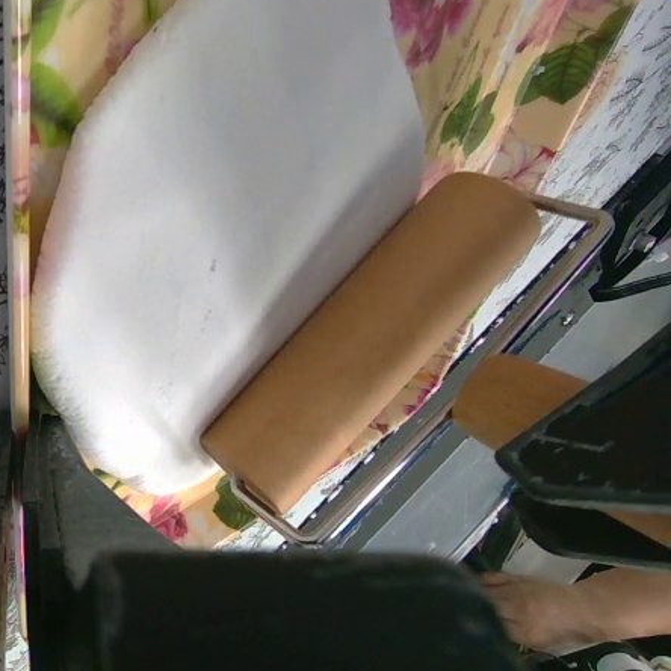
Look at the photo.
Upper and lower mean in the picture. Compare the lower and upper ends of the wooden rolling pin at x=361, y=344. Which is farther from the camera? The upper end
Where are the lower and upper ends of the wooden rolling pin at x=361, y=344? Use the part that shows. x=240, y=483 and x=501, y=182
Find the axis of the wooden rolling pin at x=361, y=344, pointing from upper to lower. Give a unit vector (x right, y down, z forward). (-0.59, 0.75, -0.29)
